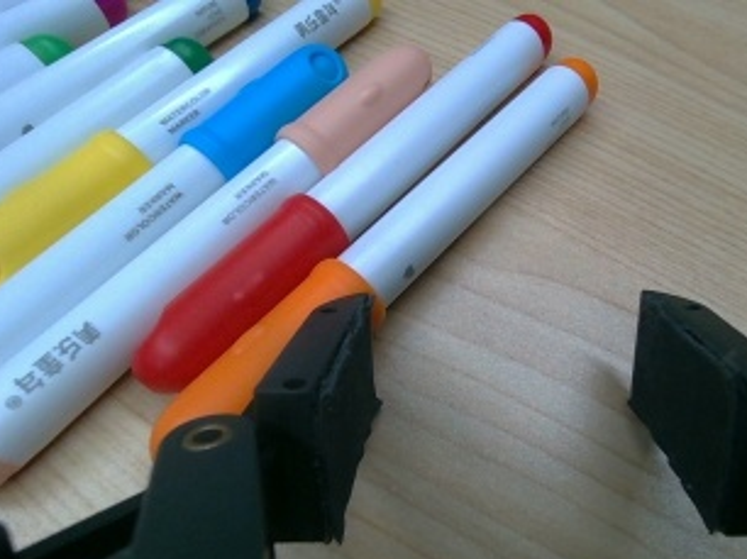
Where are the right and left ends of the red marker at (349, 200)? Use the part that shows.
(549, 28) and (141, 379)
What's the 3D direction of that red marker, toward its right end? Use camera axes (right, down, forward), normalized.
[0.68, -0.67, 0.31]
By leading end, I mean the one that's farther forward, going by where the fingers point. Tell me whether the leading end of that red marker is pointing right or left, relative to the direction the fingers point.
Right.
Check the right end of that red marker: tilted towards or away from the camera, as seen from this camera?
Away.
